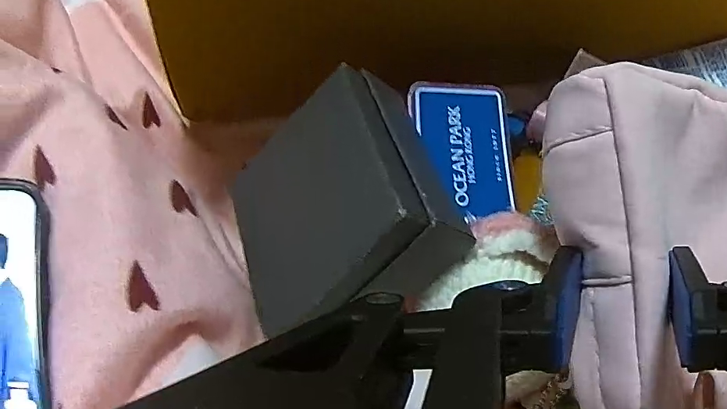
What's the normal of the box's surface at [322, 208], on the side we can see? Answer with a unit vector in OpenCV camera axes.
x=-0.72, y=-0.27, z=-0.64
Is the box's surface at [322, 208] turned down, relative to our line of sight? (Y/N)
N
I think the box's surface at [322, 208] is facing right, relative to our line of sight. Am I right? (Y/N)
N
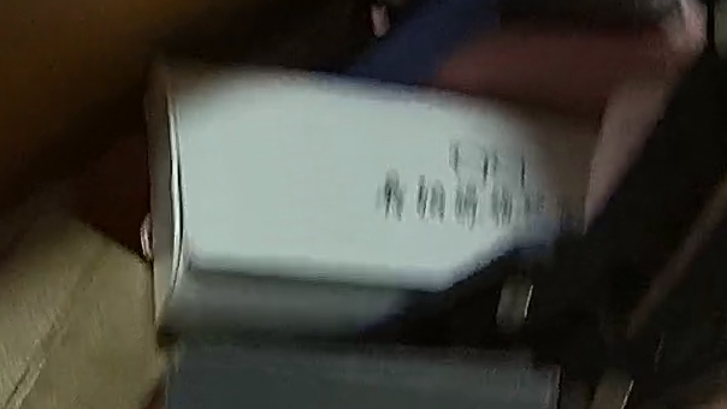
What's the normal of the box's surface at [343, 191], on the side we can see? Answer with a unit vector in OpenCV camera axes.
x=0.36, y=-0.45, z=-0.82
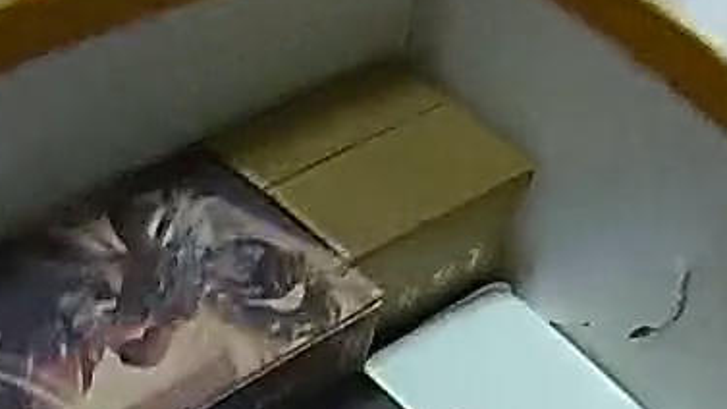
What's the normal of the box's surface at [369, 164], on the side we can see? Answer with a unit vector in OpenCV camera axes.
x=0.20, y=-0.68, z=-0.70
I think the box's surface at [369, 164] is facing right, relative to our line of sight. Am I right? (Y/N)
Y
